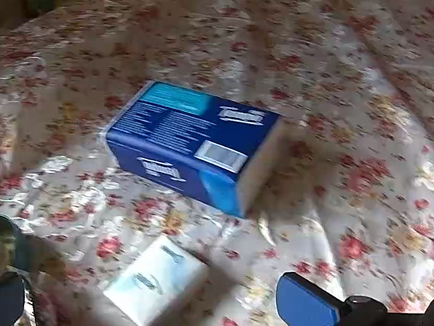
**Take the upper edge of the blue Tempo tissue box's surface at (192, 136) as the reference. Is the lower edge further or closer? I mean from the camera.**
closer

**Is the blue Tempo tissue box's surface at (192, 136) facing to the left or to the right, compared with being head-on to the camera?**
left

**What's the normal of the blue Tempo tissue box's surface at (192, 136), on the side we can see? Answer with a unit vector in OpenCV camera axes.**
[-0.14, -0.65, -0.75]

